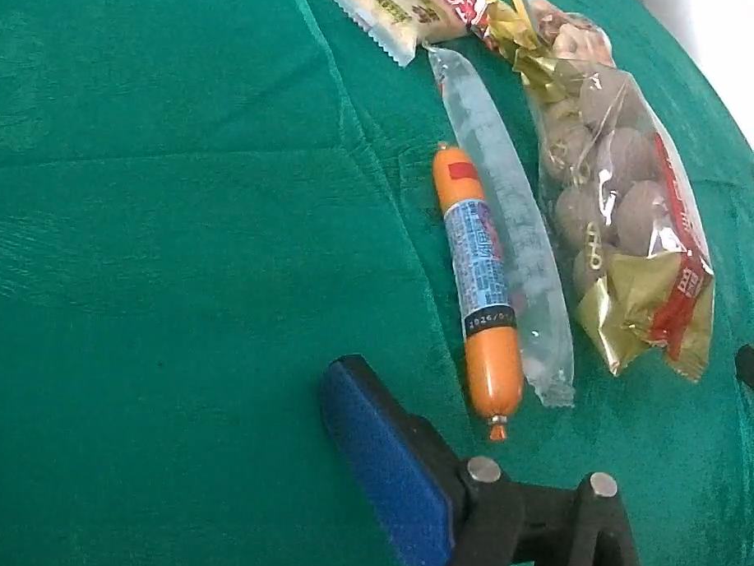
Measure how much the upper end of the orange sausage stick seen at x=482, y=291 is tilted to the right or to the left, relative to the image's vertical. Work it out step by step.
Ends: upper x=447, y=143; lower x=497, y=442
Result: 10° to the left.

